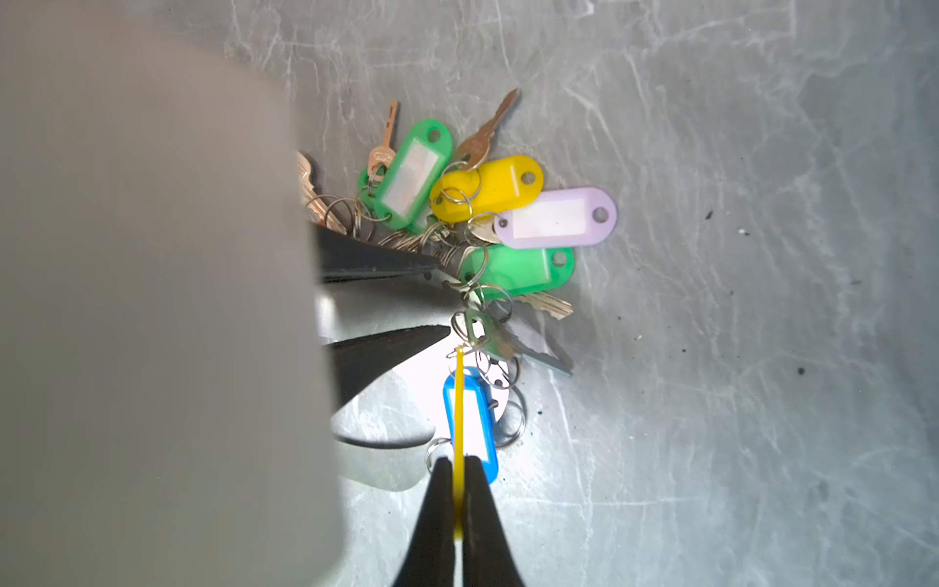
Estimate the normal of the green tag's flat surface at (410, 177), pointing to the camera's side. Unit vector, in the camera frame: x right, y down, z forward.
x=-0.18, y=0.06, z=-0.98
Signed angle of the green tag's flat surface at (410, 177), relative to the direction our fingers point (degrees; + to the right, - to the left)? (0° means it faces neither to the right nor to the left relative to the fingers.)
-14
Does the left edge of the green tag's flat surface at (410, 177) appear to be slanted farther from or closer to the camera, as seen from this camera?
farther
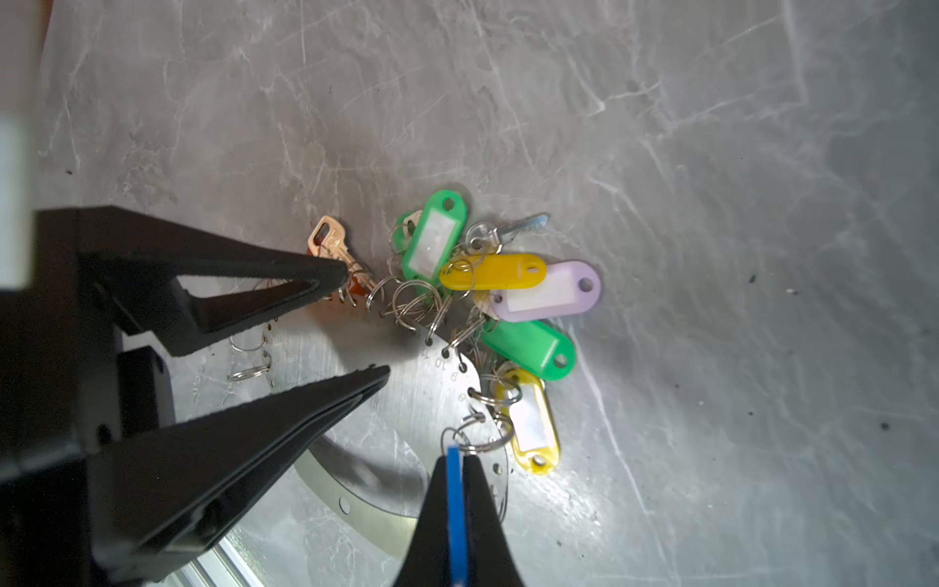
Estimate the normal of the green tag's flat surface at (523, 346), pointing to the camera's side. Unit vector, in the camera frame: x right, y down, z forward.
x=-0.28, y=0.10, z=-0.96
